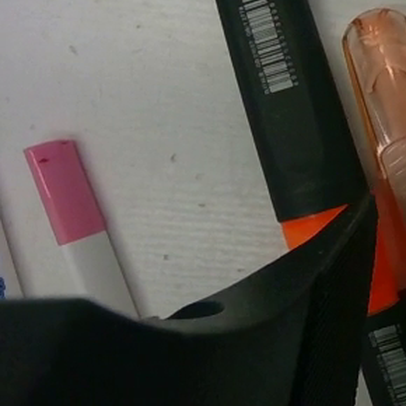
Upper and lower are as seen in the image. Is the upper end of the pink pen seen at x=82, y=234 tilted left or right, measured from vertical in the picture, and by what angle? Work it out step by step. Ends: upper x=43, y=144; lower x=120, y=322
Result: 23 degrees left.
